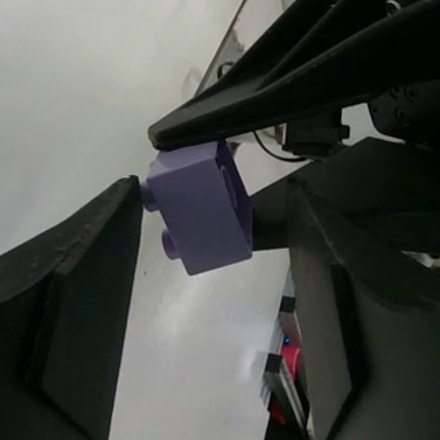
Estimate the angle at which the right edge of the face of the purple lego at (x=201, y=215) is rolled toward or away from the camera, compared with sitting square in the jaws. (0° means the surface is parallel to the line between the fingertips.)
Toward by 3°.
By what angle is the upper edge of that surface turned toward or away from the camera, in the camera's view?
Toward by 27°.
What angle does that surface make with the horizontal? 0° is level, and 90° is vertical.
74°.
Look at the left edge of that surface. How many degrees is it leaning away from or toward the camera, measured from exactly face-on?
Away by 7°.
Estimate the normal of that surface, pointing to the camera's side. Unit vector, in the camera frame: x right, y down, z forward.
[-0.08, 0.47, -0.88]
